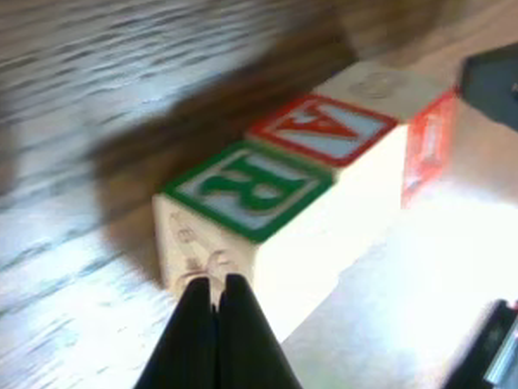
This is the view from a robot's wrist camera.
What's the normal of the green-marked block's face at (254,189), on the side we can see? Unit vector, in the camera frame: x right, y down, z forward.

(-0.02, -0.78, -0.62)

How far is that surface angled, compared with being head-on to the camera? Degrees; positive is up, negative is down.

52

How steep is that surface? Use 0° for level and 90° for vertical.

88°

